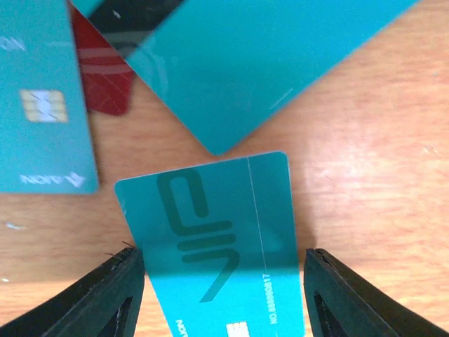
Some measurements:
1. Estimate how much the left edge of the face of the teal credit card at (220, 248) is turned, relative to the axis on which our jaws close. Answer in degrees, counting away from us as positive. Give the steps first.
Normal (right, down, forward): (0.02, 0.42, -0.91)
Line between the fingertips: (1.00, 0.01, -0.01)
Result: -2
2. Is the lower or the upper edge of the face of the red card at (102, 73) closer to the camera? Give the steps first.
Normal (right, down, forward): (0.02, 0.44, -0.90)
Result: upper
